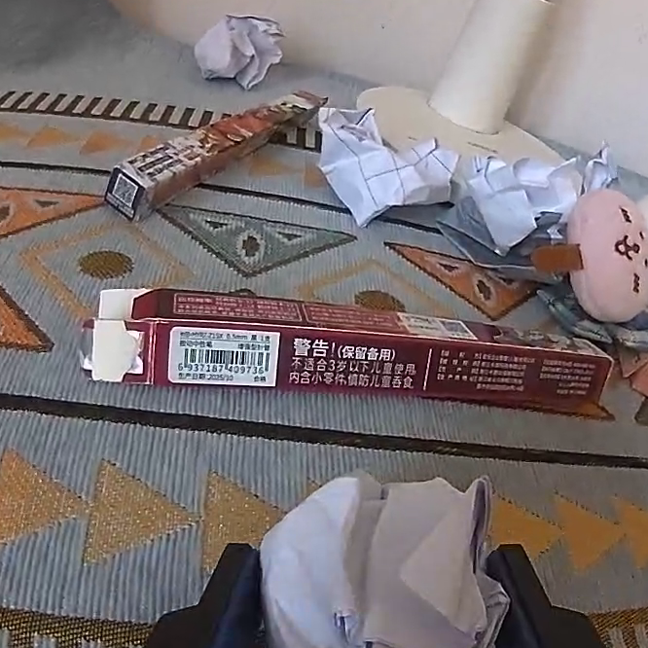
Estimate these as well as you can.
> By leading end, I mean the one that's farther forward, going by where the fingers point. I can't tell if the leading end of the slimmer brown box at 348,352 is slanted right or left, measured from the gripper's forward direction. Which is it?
Right
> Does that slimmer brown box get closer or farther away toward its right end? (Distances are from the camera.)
Farther away
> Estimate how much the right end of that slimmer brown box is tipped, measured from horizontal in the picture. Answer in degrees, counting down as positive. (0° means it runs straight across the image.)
6
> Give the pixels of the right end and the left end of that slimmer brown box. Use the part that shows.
611,382 and 85,329
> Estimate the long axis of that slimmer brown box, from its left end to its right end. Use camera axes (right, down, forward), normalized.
(0.96, 0.11, 0.26)
